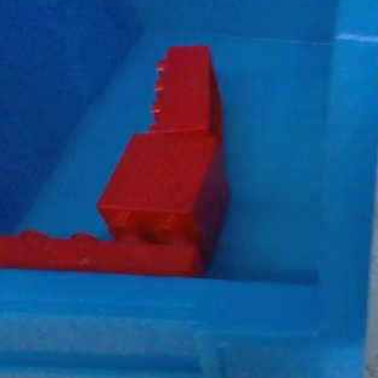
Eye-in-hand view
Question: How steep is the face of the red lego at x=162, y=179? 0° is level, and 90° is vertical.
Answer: 3°.

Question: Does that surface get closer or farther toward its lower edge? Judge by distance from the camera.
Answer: Closer.

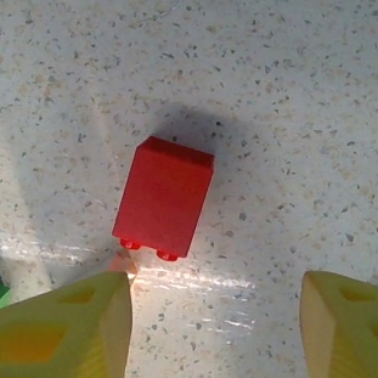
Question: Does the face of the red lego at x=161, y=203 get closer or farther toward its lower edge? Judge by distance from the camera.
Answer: Farther.

